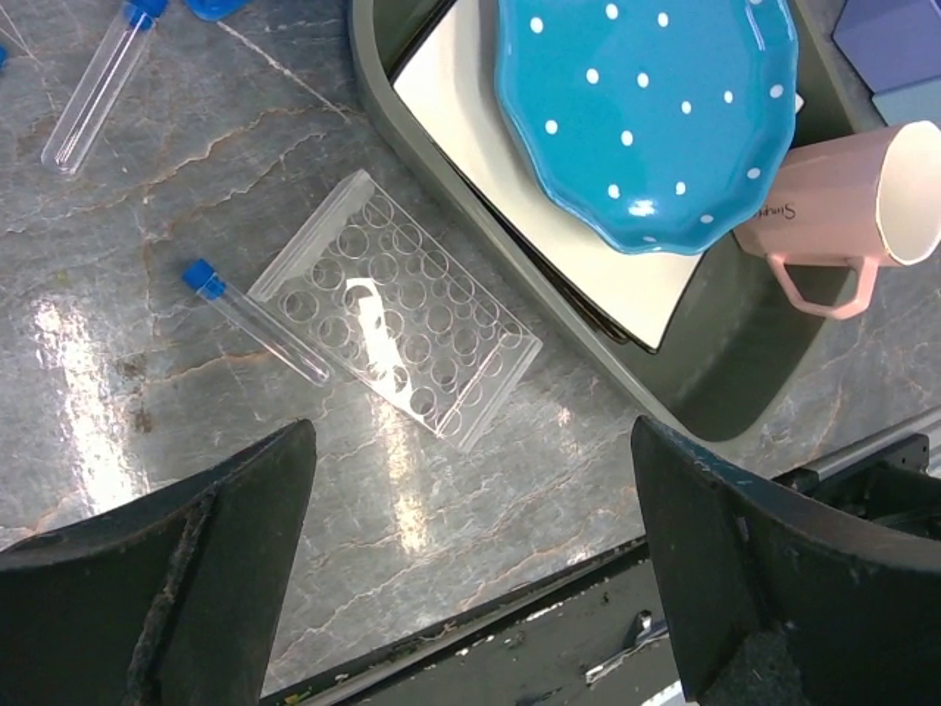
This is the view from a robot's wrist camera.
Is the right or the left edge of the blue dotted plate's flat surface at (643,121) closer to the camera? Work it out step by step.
Normal (right, down, forward): [0.39, 0.10, -0.92]
Result: Left.
